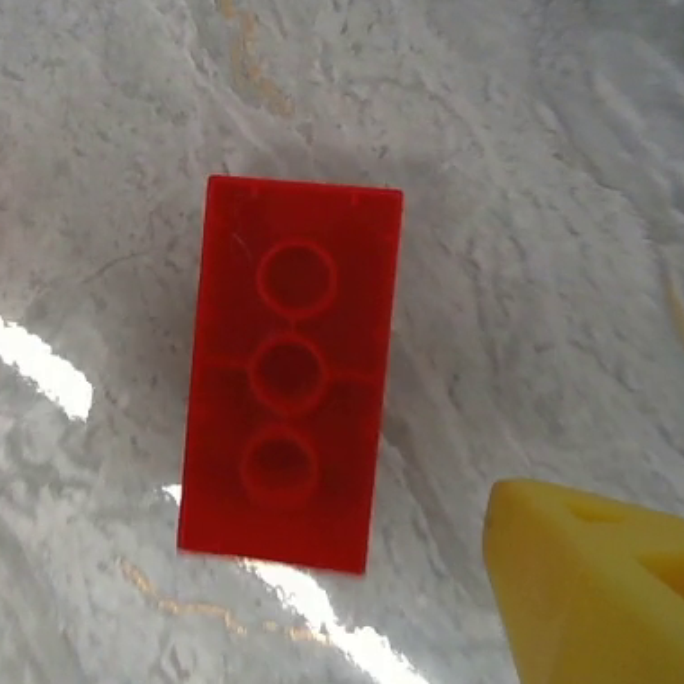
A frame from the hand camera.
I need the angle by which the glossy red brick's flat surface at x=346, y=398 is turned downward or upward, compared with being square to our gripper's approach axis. 23° upward
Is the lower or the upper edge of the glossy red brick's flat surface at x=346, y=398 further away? The lower edge
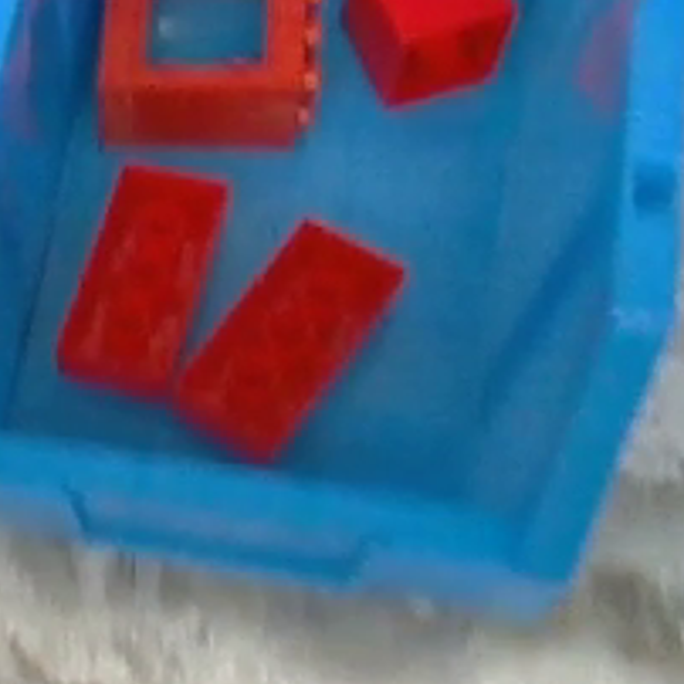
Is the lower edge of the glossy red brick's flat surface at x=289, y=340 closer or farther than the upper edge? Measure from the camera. Closer
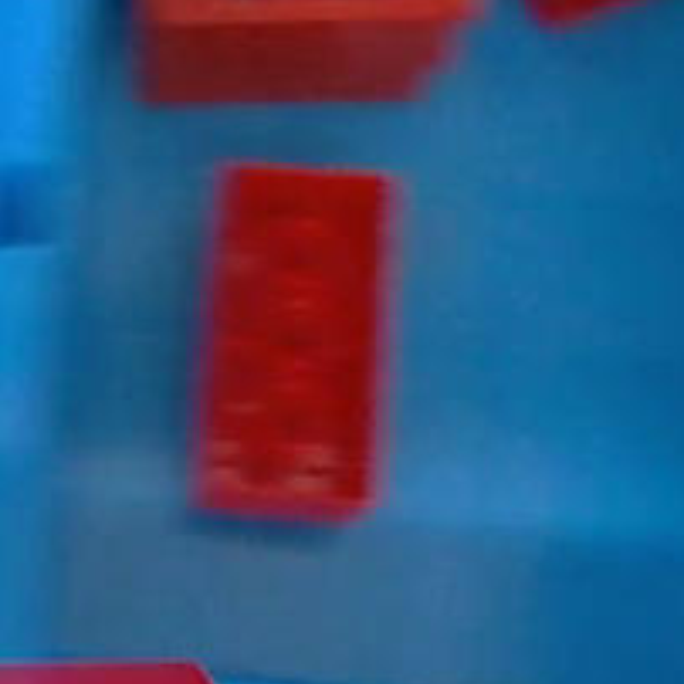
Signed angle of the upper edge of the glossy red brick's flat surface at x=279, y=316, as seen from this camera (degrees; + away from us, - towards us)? 17
